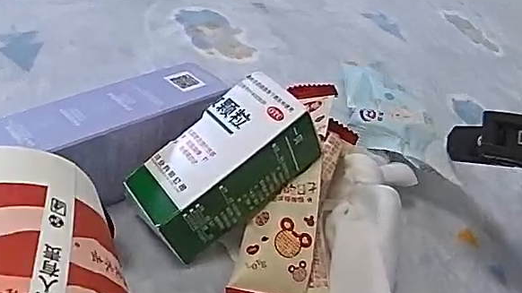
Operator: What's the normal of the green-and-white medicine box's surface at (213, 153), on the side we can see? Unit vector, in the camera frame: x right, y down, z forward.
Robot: [-0.30, -0.61, -0.73]
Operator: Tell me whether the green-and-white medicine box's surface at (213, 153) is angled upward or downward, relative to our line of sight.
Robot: up
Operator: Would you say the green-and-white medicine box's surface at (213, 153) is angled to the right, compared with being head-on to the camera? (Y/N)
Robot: N
